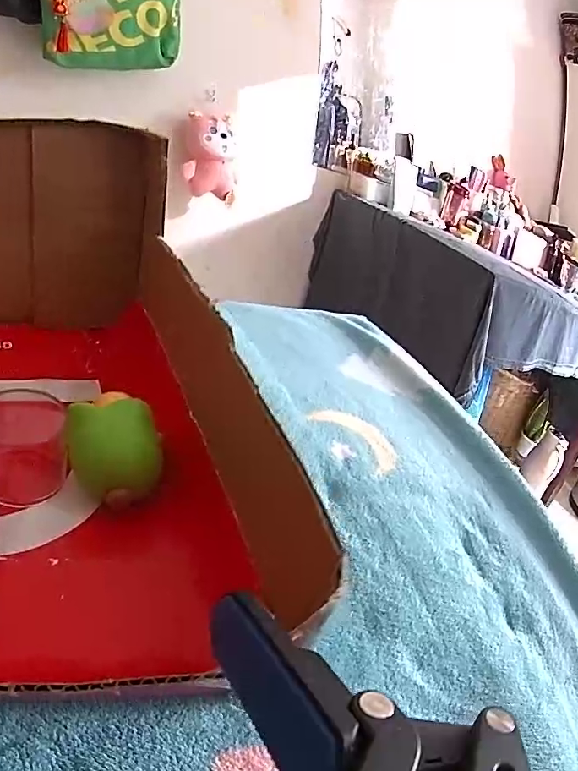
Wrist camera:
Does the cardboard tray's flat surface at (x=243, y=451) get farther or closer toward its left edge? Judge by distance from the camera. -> farther
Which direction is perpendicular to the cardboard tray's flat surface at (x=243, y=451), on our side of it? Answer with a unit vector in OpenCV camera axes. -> (-0.88, -0.01, -0.47)
